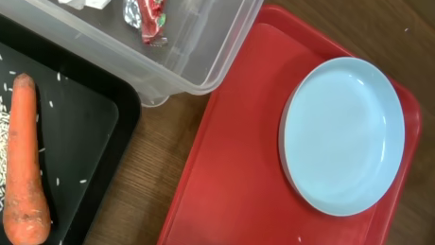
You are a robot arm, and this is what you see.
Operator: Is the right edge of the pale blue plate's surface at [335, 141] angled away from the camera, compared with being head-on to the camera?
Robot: yes
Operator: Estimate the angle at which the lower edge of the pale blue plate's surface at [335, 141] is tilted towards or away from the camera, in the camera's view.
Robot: 0 degrees
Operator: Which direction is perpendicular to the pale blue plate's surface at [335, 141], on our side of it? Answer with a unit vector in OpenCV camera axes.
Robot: x=0.51, y=-0.07, z=-0.86
